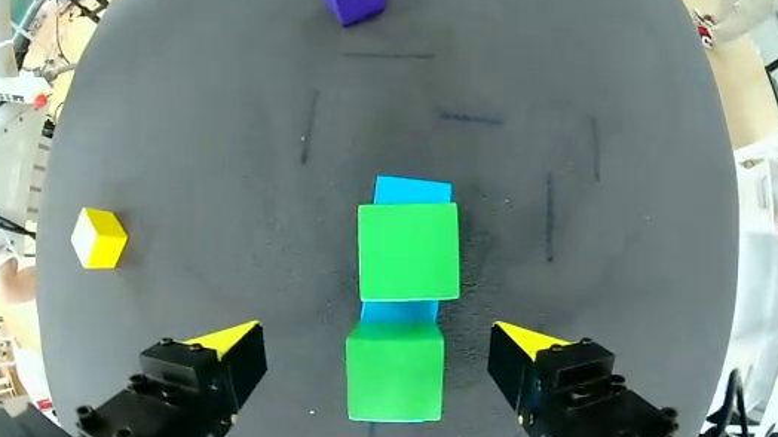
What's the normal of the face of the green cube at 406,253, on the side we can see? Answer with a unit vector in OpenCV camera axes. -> [-0.03, -0.08, -1.00]
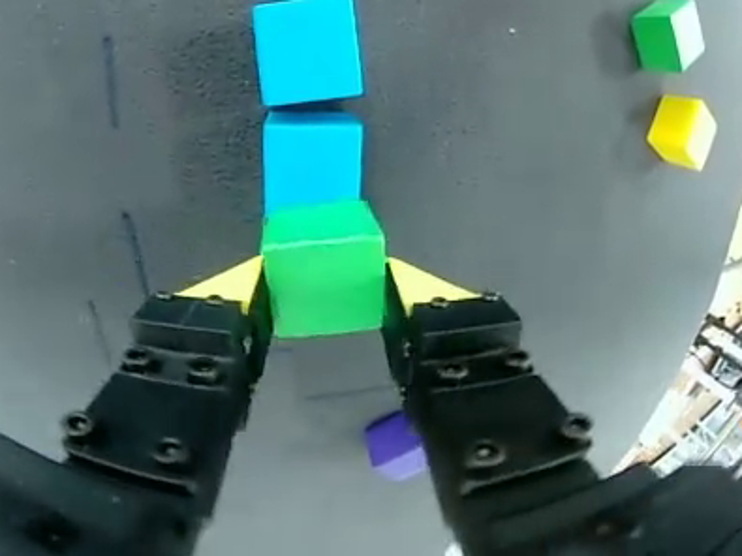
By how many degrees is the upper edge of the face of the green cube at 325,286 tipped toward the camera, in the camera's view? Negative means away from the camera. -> 30
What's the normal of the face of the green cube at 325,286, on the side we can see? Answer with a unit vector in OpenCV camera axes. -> [0.17, 0.48, -0.86]
